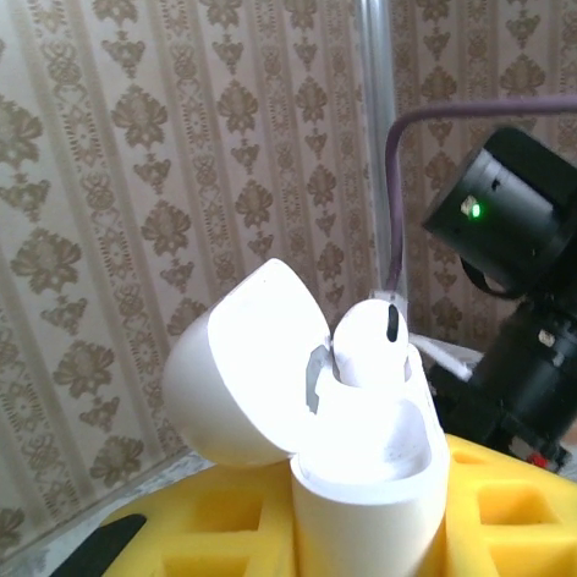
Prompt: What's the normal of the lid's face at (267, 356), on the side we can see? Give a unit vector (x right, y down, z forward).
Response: (0.82, -0.52, -0.26)

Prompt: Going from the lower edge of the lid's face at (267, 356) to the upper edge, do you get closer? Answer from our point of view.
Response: no

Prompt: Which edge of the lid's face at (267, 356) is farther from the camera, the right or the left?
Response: right

